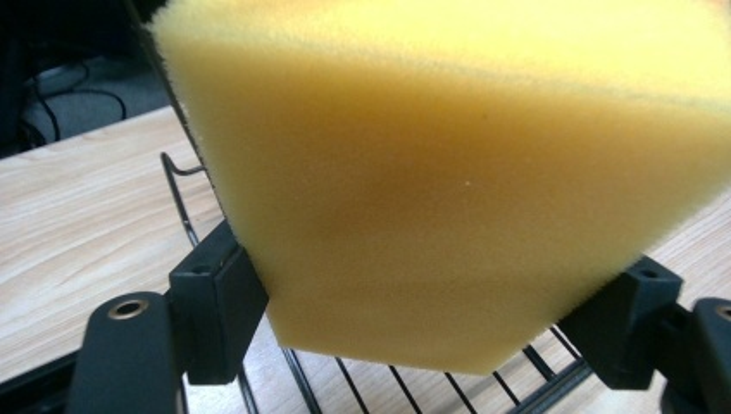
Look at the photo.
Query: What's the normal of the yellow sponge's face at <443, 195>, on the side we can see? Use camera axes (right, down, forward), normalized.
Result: x=-0.14, y=0.78, z=-0.61
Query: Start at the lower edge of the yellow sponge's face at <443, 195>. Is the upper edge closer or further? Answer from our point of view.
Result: closer
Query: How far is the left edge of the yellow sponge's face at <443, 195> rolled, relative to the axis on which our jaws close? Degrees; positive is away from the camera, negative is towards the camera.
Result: 8
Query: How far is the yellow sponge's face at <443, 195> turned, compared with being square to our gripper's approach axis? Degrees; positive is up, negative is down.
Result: -34
